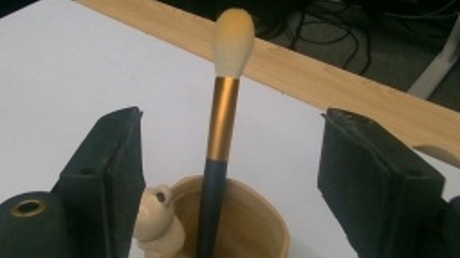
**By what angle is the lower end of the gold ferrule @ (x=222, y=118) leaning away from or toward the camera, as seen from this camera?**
away by 4 deg

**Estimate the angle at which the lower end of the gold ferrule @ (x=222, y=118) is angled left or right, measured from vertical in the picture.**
left by 7 deg

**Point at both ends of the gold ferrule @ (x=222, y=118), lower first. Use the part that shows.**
(x=217, y=160) and (x=227, y=77)

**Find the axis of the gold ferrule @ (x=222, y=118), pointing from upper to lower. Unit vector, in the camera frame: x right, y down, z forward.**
x=-0.12, y=0.99, z=0.09

